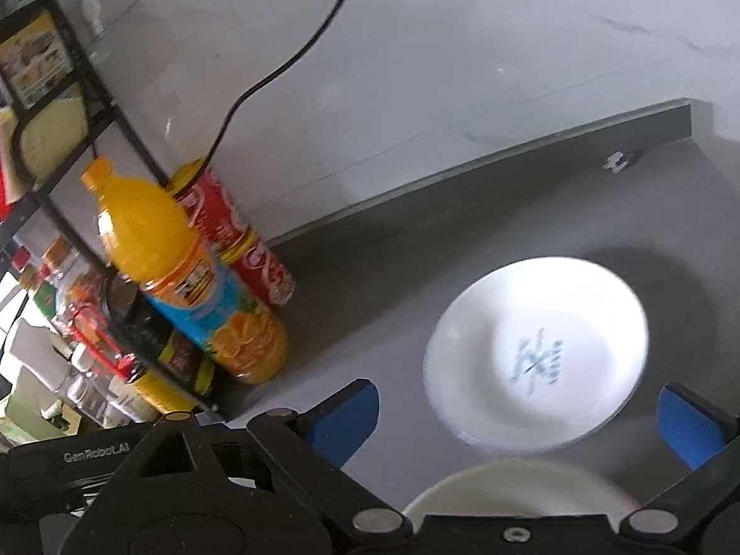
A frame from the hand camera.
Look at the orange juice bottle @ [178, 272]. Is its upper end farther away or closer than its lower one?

Closer.

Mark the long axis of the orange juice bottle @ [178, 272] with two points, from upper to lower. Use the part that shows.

[91, 163] and [277, 372]

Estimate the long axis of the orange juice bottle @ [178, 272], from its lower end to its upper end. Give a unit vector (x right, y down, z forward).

x=-0.50, y=-0.67, z=-0.55

